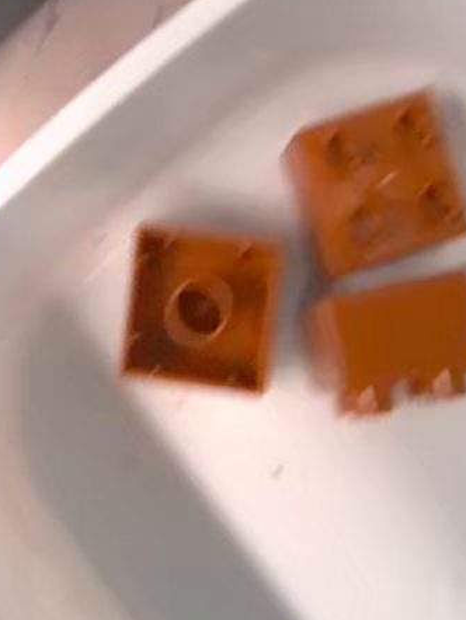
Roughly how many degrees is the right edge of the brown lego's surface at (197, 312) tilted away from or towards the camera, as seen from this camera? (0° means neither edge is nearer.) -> away from the camera by 8°
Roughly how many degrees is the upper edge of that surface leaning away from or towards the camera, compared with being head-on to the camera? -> towards the camera by 3°
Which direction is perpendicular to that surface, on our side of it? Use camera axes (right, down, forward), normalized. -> x=0.17, y=0.05, z=-0.98
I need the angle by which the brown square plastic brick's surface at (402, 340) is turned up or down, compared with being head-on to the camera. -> 0°
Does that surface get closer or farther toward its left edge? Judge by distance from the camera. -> closer
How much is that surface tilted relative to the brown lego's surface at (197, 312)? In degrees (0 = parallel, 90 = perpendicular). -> 5°
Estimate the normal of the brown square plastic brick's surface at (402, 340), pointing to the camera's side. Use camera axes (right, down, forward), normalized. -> x=0.13, y=-0.03, z=-0.99
